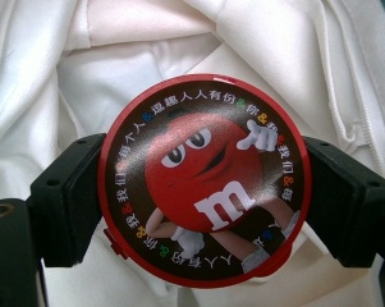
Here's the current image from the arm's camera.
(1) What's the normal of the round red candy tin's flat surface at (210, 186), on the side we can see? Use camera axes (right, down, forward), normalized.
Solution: (0.05, -0.10, -0.99)
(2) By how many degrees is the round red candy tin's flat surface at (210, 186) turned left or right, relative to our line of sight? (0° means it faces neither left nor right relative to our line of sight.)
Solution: 7 degrees right
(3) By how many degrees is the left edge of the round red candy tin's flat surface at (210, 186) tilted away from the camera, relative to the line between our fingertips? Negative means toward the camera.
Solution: -1
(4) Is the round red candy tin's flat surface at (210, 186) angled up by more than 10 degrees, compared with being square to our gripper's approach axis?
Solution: Yes
